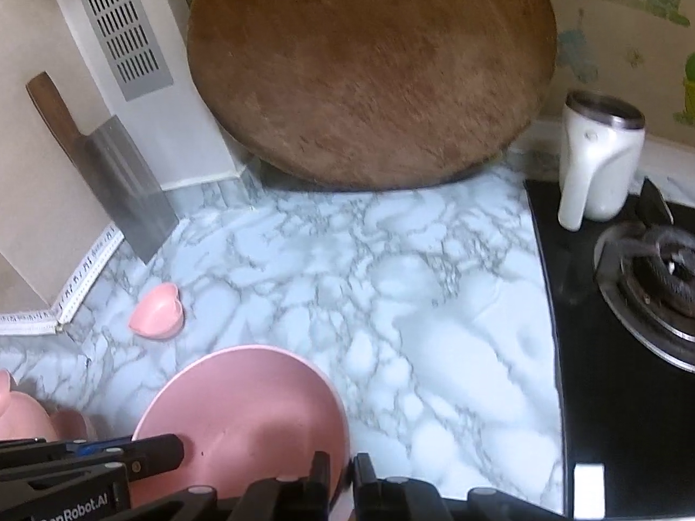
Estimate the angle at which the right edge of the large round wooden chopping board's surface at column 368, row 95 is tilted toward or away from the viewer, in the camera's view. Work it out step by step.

Normal (right, down, forward): x=-0.06, y=0.71, z=-0.70
Result: Toward the viewer by 1 degree.

